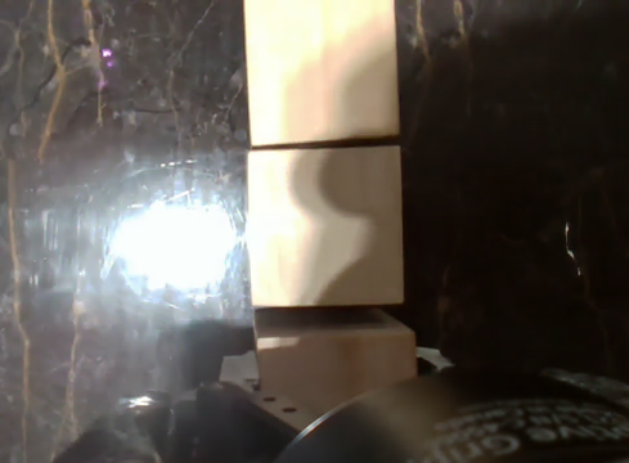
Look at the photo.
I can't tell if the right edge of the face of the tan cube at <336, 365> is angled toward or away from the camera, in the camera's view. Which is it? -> away
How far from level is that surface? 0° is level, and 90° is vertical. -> 3 deg
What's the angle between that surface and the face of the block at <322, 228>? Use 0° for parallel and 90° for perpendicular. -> 2 deg
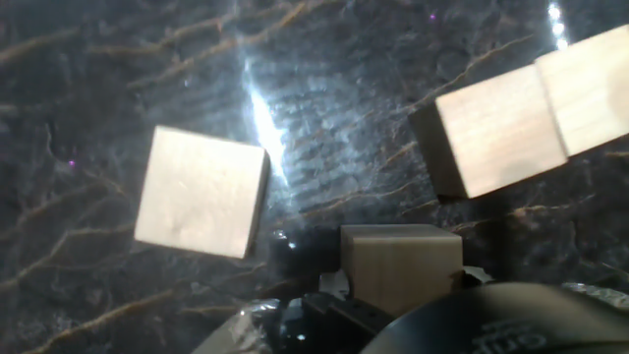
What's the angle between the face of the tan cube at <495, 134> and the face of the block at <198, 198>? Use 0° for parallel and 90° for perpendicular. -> 1 deg
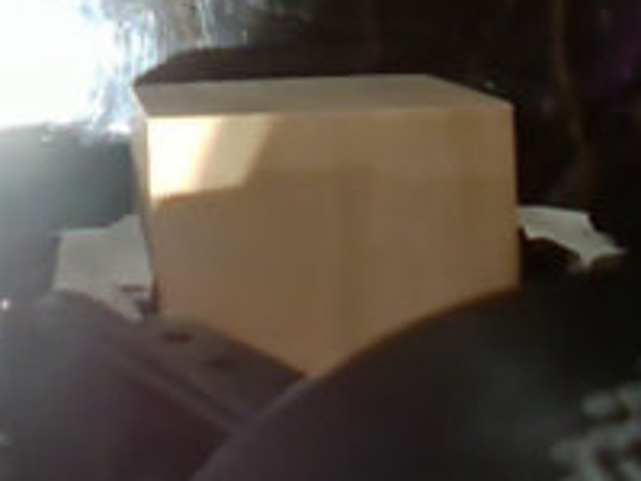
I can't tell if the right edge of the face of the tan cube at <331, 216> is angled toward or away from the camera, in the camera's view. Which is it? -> away
